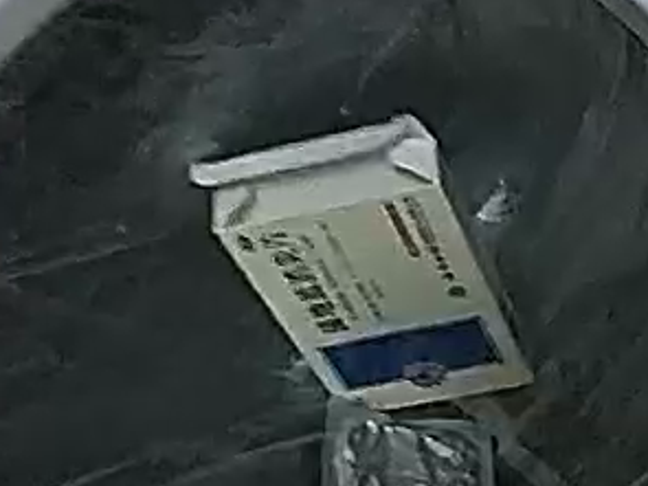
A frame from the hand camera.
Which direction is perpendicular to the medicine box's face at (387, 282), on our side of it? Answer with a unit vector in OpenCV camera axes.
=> [-0.09, 0.74, -0.67]
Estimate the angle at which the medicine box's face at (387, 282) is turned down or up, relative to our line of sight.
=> 50° down
